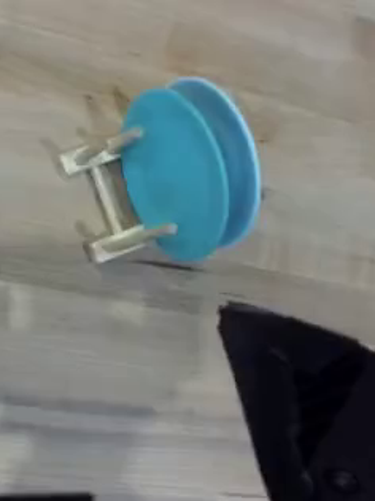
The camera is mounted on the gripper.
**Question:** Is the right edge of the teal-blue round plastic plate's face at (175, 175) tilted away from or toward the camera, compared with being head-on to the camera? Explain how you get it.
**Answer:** Normal (right, down, forward): (-0.79, 0.30, -0.53)
Result: toward

